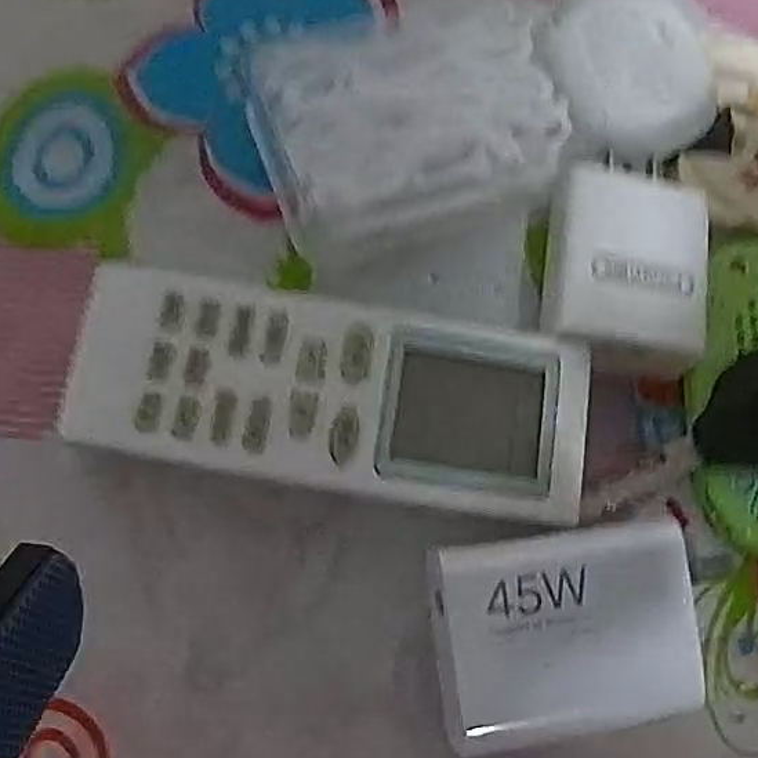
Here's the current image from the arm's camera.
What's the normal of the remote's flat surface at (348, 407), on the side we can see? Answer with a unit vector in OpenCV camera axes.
x=0.09, y=-0.27, z=-0.96
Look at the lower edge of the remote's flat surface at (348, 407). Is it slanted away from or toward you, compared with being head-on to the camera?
toward
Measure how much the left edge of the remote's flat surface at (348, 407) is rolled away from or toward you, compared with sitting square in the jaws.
toward by 8°
